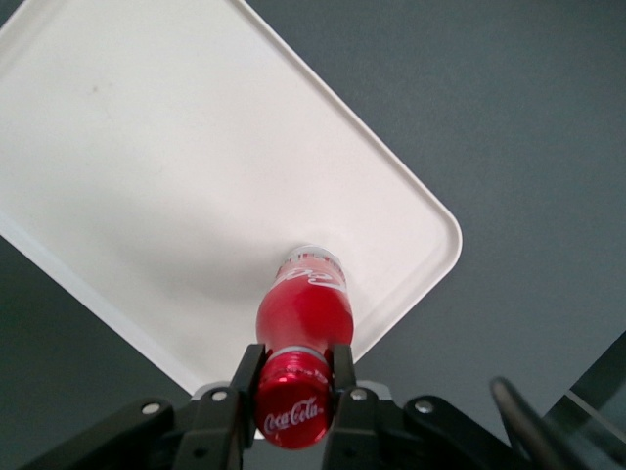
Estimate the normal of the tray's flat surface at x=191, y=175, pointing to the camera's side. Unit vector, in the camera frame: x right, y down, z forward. [0.03, 0.14, -0.99]
